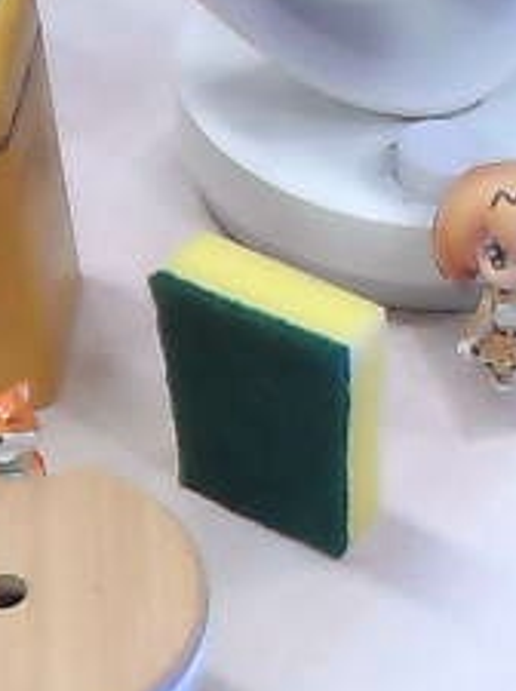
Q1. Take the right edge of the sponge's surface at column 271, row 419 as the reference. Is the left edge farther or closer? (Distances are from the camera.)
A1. farther

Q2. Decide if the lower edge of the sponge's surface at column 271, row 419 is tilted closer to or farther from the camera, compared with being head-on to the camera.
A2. farther from the camera

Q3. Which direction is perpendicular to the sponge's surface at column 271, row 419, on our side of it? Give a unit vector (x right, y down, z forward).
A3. [-0.50, 0.58, -0.64]

